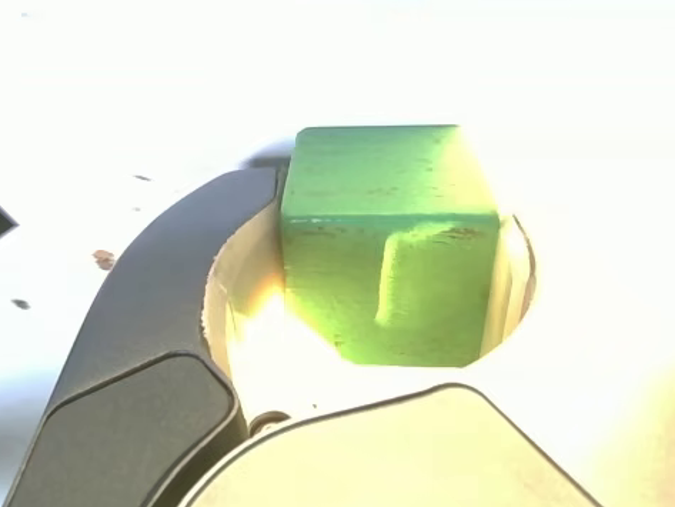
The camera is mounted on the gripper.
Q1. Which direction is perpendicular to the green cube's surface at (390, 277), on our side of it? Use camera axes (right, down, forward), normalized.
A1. [-0.08, 0.53, -0.85]

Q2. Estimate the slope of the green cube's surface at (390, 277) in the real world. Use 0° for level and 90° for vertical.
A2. 5 deg

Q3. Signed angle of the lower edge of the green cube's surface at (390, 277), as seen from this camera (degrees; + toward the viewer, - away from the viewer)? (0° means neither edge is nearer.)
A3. -34

